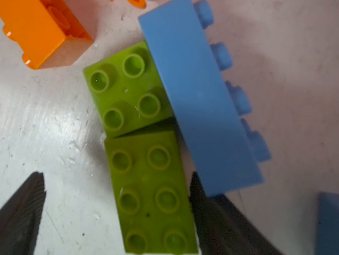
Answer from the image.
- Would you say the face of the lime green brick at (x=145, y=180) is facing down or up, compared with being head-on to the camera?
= down
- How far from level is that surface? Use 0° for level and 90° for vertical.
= 3°
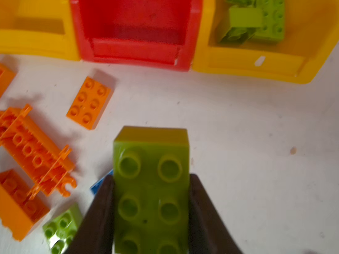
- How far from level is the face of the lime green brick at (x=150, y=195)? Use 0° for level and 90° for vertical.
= 11°
